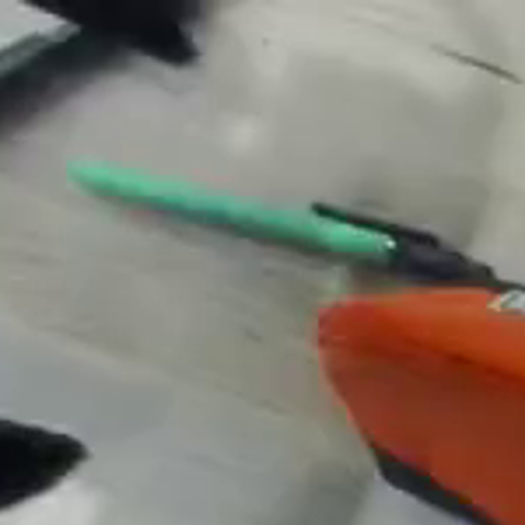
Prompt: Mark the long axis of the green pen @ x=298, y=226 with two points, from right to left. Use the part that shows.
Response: x=500, y=273 and x=67, y=173

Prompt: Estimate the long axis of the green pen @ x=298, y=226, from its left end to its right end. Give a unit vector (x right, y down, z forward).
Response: (0.86, 0.17, -0.47)

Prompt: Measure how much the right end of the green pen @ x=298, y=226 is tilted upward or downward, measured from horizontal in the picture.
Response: 13° down

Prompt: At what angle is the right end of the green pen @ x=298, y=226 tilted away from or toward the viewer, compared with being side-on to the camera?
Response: 28° toward

